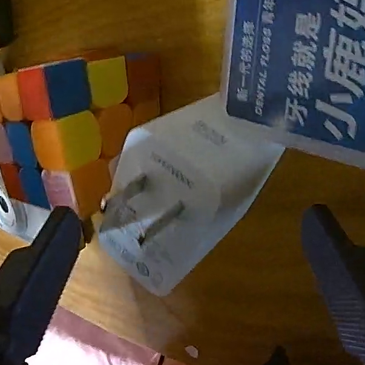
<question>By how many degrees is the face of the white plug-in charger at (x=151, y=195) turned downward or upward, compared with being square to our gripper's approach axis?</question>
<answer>down by 3 deg</answer>
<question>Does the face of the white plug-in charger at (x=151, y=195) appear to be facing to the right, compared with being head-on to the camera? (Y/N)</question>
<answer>N</answer>
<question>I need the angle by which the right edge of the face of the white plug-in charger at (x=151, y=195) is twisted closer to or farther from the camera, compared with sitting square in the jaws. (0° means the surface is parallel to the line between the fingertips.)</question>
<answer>closer by 30 deg</answer>
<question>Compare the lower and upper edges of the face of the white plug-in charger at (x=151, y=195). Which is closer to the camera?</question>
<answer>upper</answer>
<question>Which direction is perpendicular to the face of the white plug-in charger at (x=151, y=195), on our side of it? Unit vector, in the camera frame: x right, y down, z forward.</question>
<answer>[-0.51, 0.41, -0.75]</answer>
